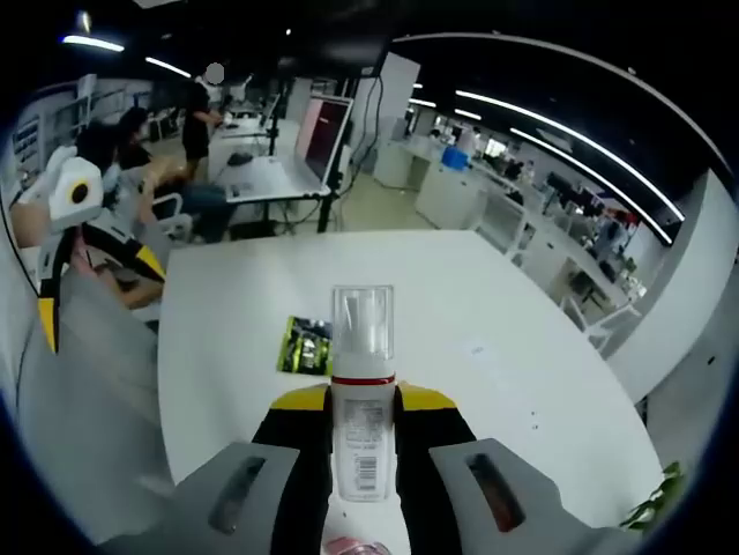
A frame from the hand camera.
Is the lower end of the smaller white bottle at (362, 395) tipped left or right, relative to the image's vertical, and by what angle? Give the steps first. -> Ends: lower (361, 501); upper (363, 285)
Result: left by 1 degree
